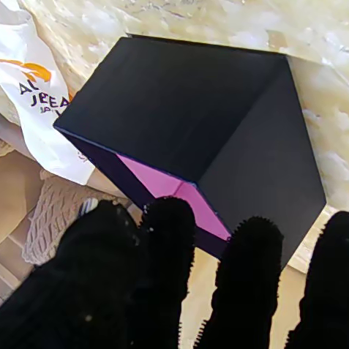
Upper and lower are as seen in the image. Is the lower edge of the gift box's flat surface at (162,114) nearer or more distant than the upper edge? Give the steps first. Normal (right, down, forward): [-0.43, -0.58, -0.69]
Result: nearer
